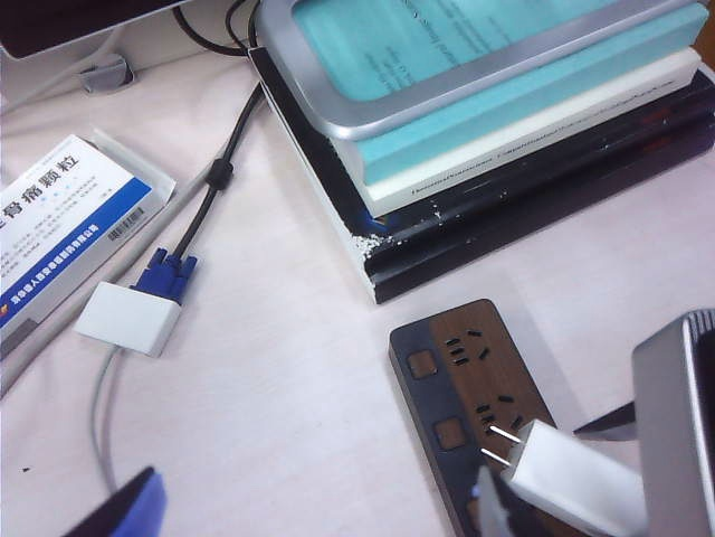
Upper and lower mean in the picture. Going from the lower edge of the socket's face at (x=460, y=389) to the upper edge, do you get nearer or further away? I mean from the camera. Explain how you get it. Normal (right, down, forward): x=-0.07, y=-0.45, z=-0.89
Result: further away
